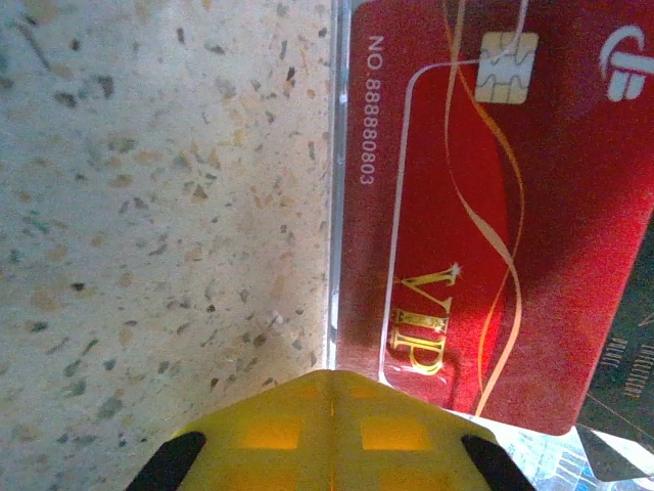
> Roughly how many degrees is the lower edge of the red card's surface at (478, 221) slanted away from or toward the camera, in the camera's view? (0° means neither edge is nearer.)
away by 17 degrees
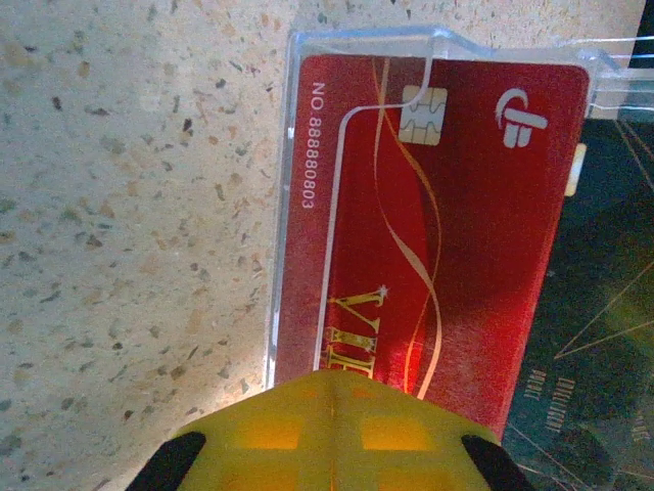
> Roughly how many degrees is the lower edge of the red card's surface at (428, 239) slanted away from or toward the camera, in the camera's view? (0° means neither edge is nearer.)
away by 13 degrees
